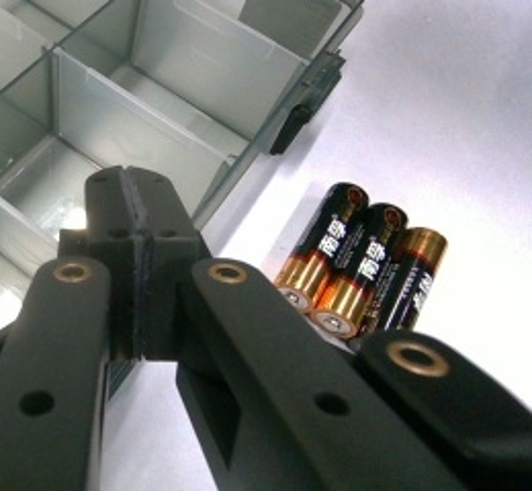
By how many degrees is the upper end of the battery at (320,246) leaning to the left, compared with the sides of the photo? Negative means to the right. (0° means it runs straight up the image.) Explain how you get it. Ends: upper (354,184); lower (288,305)
Result: -29
